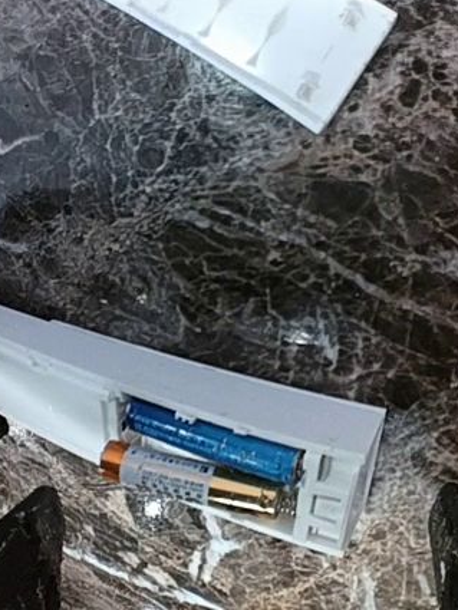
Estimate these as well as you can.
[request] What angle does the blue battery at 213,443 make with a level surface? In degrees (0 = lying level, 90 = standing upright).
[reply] 2 deg
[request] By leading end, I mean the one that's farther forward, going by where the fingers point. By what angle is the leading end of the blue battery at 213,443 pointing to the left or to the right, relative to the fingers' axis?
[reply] 66 deg to the left
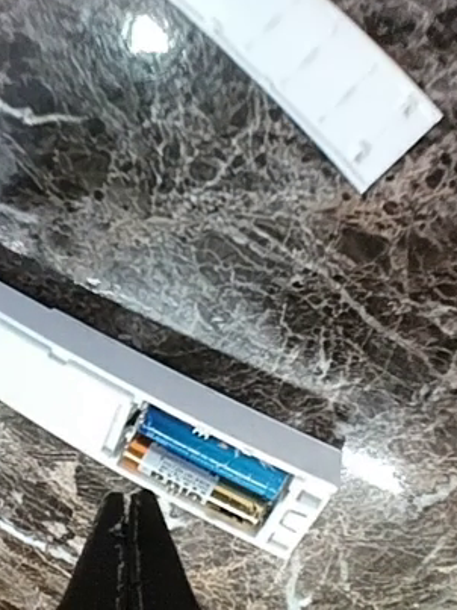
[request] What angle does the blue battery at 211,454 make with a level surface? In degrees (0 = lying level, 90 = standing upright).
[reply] 0 deg
